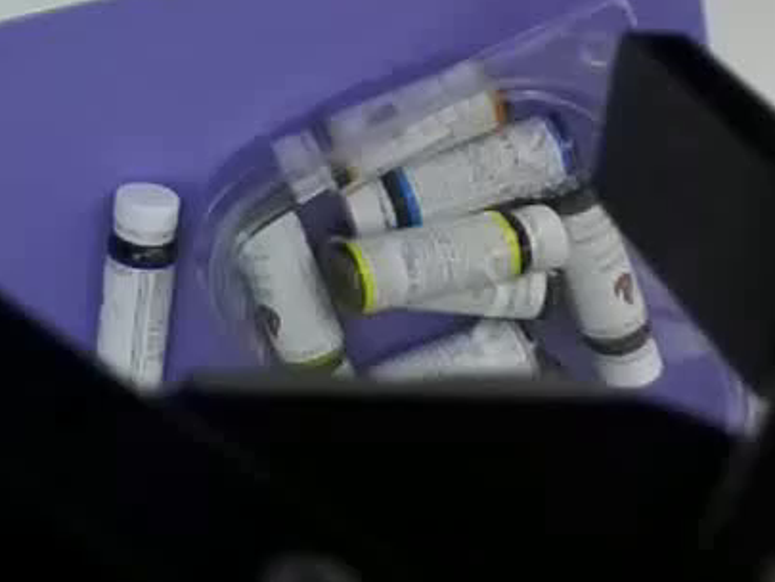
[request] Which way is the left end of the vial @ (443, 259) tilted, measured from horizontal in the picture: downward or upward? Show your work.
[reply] Ends: left (324, 287); right (566, 231)
Result: Down.
